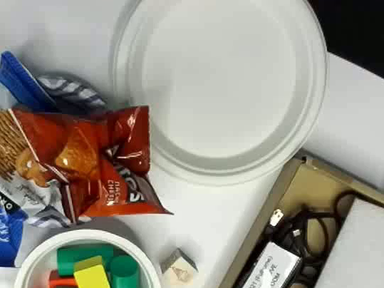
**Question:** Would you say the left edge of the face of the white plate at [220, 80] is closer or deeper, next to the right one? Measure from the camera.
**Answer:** Closer

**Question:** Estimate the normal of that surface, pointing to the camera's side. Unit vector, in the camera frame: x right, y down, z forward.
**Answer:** x=0.15, y=0.13, z=-0.98

